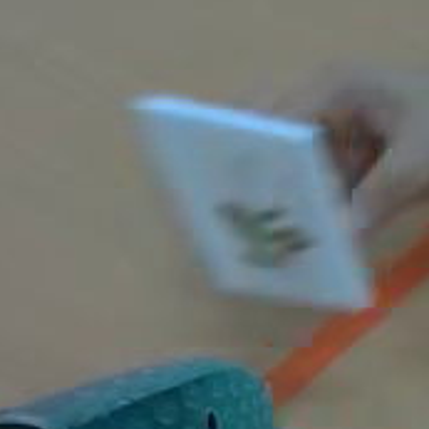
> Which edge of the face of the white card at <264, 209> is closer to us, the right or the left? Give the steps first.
Normal (right, down, forward): [-0.48, 0.62, -0.62]
Result: right
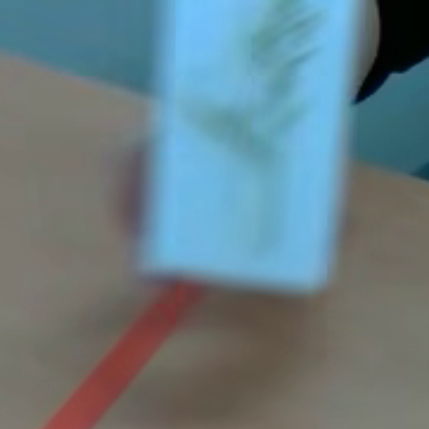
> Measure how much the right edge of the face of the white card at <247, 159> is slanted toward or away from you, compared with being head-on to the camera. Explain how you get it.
Normal (right, down, forward): [0.04, -0.01, -1.00]
Result: 4° away
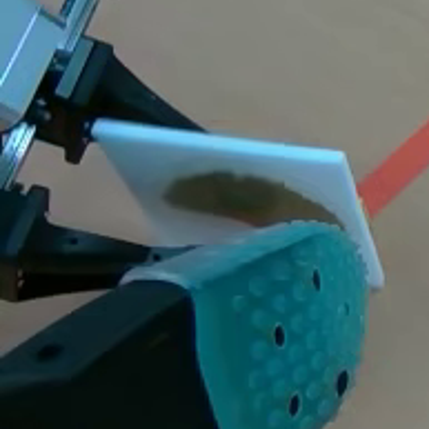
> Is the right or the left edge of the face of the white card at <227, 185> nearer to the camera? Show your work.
Normal (right, down, forward): [-0.35, 0.79, -0.51]
Result: right
